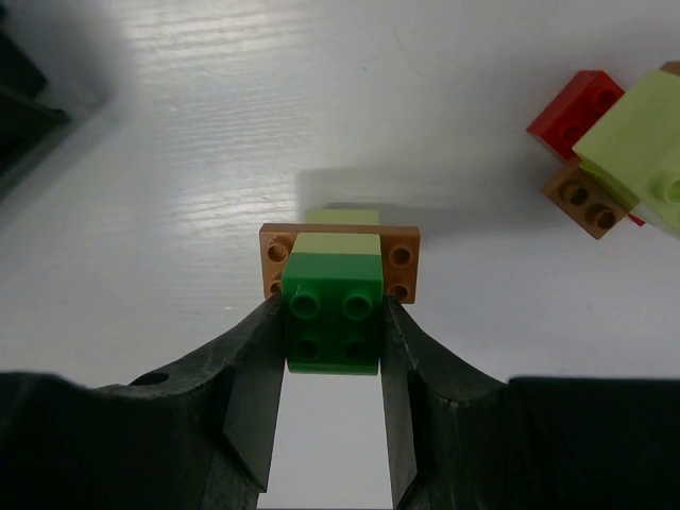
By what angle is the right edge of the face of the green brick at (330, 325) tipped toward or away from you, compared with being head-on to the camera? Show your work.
Normal (right, down, forward): (-0.04, 0.31, -0.95)
Result: toward me by 4°
